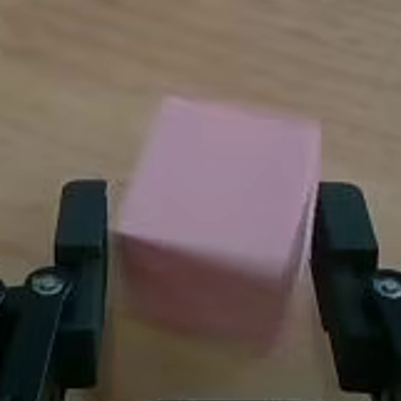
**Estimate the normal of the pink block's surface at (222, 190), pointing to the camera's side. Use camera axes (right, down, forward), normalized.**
x=0.03, y=-0.55, z=-0.83

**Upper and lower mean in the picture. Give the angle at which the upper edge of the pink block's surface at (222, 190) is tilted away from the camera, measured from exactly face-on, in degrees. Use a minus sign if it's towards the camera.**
34

